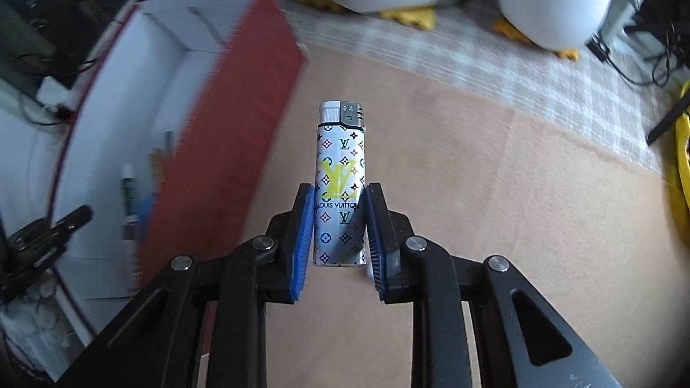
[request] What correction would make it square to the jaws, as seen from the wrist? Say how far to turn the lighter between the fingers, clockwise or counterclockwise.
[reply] Turn it counterclockwise by 3°
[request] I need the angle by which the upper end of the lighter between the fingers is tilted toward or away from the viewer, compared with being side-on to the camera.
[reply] Away from the viewer by 6°
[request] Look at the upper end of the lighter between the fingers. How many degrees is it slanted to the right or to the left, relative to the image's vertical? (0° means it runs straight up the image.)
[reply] To the right by 2°
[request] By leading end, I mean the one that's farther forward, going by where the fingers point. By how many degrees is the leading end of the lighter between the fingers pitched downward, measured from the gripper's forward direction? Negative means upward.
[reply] -56
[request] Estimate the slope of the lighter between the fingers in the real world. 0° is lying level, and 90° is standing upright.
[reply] 4°
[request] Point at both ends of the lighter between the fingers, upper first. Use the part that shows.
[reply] <342, 101> and <336, 266>
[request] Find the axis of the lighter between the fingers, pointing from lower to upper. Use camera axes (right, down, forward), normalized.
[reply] (0.04, -1.00, 0.06)
